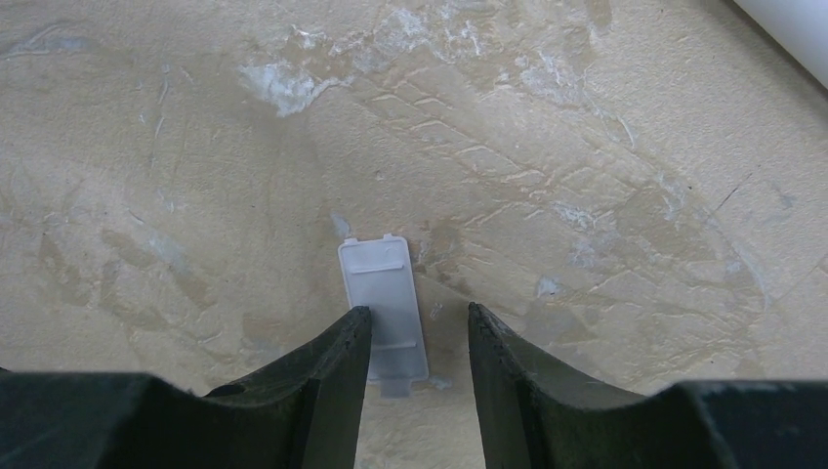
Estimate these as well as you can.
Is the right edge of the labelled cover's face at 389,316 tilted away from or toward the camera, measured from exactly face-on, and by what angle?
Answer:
4 deg toward
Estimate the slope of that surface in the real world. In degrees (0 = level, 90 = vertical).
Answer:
1 deg
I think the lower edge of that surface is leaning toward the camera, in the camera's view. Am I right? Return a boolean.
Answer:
false
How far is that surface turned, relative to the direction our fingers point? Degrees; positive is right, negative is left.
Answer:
1
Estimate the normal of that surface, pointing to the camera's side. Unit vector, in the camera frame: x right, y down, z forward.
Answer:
x=-0.01, y=0.28, z=-0.96
